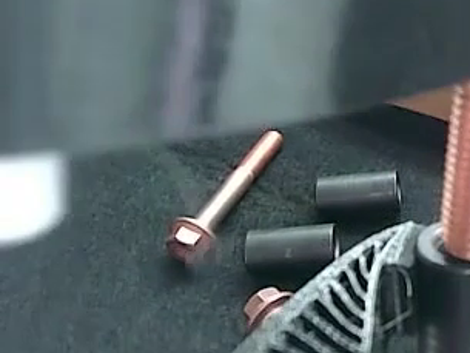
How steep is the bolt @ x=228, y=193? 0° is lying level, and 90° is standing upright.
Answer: 6 deg
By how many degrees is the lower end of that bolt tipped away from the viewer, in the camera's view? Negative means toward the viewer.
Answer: -37
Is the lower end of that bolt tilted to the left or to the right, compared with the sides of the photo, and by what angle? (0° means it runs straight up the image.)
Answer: 39 deg to the left
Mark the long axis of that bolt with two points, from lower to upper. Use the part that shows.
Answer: x=174, y=259 and x=278, y=132
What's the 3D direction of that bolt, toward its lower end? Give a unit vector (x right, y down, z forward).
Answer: (-0.48, 0.63, -0.61)
